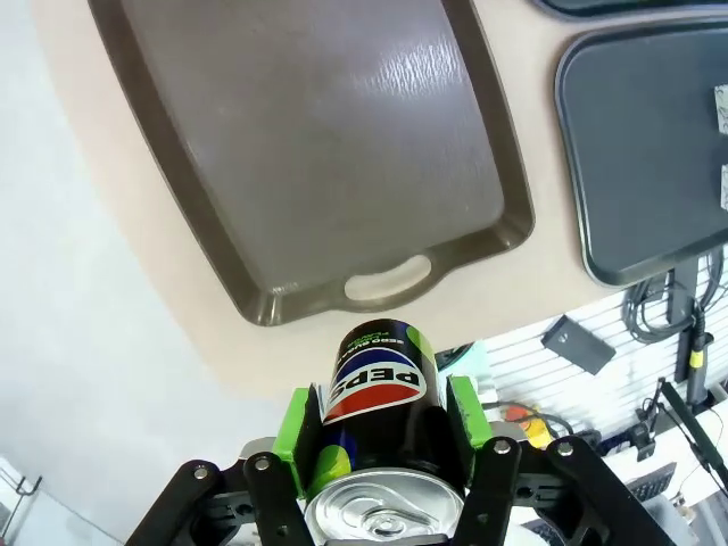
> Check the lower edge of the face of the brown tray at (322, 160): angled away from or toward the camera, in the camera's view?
Away.
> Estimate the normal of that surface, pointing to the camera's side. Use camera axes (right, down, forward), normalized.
(0.00, 0.48, -0.88)
